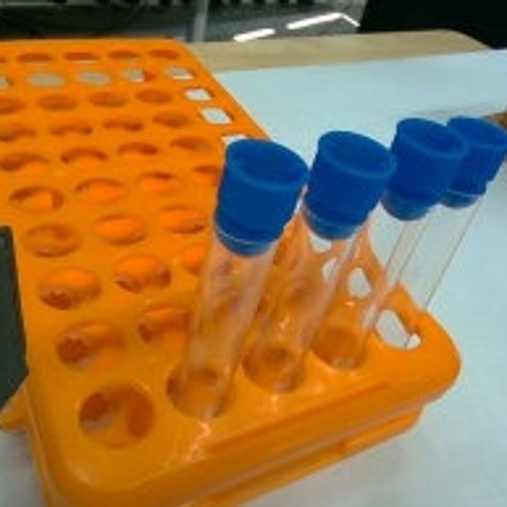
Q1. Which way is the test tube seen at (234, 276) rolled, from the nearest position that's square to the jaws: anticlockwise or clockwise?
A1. Clockwise.

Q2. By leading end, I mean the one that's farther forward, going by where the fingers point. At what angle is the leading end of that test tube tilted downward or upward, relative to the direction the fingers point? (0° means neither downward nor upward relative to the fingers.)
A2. 67° down.

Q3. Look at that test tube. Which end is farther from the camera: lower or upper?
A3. Lower.

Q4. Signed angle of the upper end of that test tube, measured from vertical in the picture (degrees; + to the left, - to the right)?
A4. -16

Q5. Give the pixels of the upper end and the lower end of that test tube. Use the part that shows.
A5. (273, 142) and (194, 416)

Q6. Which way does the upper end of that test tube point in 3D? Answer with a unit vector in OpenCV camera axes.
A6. x=0.22, y=-0.71, z=-0.67

